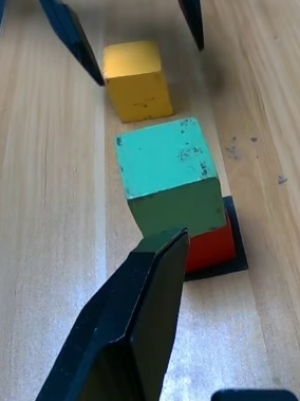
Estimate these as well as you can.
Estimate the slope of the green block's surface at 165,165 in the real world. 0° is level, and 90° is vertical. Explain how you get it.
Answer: Normal (right, down, forward): [-0.20, -0.58, -0.79]
Up: [-0.22, -0.59, -0.77]
Result: 2 deg
